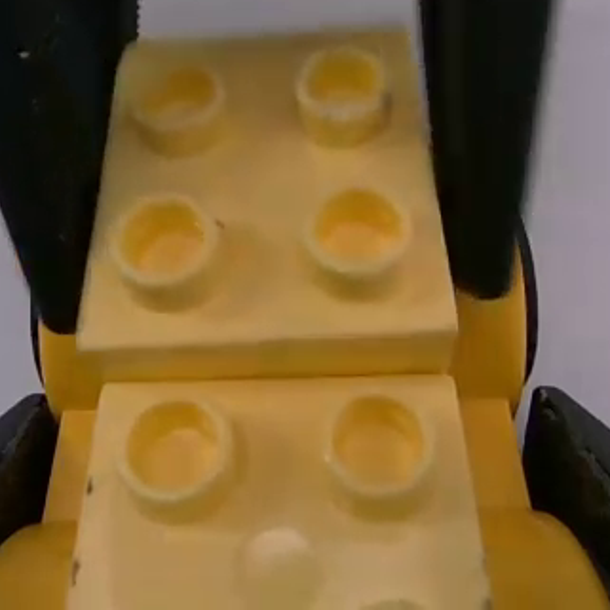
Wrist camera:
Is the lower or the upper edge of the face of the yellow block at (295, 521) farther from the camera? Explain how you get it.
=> Normal (right, down, forward): x=-0.02, y=-0.50, z=-0.87
Result: the upper edge
